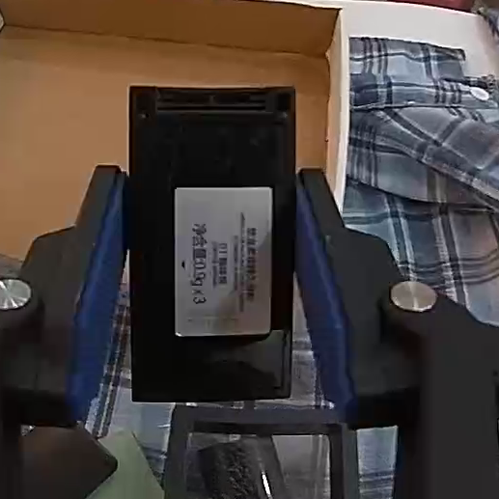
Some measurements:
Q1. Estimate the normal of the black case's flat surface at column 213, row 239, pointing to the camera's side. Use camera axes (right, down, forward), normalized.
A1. (0.09, 0.07, -0.99)

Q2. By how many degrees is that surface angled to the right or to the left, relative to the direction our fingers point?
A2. 0°.

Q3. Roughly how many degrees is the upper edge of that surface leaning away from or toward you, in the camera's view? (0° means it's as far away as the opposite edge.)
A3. 3° toward.

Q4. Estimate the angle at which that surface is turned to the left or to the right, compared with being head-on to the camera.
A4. 2° right.

